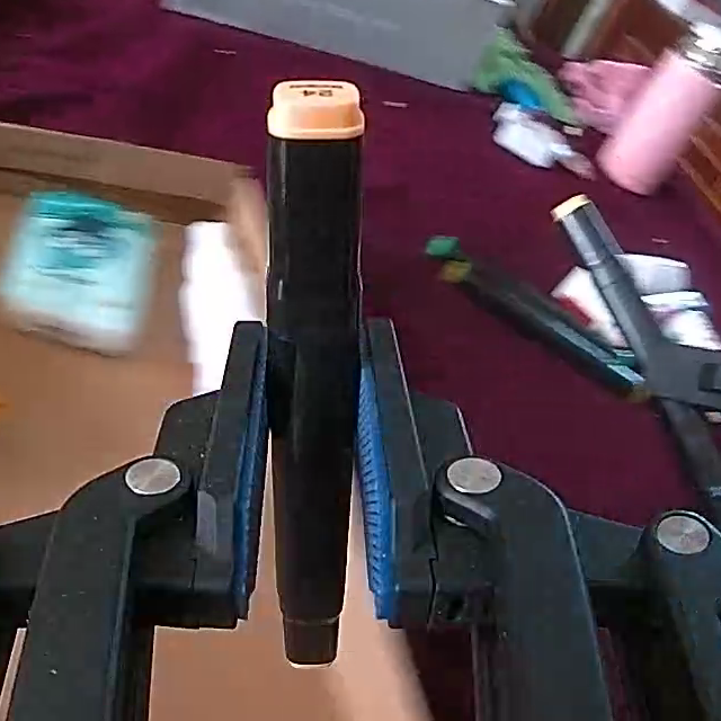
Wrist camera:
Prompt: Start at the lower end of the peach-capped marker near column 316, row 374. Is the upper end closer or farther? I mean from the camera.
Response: Closer.

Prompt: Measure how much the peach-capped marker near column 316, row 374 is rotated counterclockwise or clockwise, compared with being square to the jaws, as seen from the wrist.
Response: Counterclockwise by 1 degree.

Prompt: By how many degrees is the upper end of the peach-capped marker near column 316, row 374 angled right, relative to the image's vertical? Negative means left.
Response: 0

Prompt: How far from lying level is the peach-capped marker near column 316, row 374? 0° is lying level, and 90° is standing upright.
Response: 56 degrees.

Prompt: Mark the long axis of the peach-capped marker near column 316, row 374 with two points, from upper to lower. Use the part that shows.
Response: column 315, row 80 and column 316, row 665

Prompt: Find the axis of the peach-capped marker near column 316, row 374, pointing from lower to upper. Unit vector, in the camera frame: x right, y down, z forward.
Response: x=0.02, y=-0.91, z=-0.42

